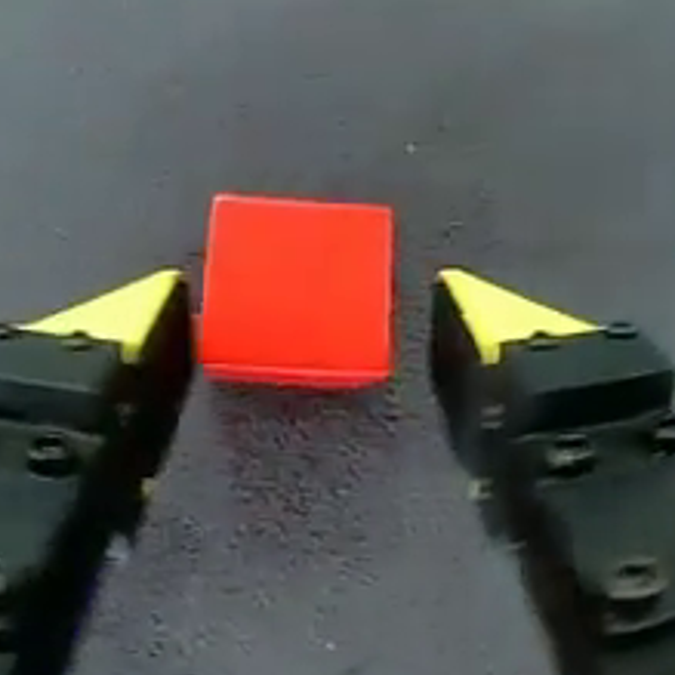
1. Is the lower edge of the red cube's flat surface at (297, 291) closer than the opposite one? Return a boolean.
True
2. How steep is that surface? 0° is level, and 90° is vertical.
2°.
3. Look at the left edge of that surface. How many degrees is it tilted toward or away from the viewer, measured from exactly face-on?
Toward by 5°.
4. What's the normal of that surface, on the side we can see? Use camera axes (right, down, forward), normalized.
(0.14, -0.14, -0.98)
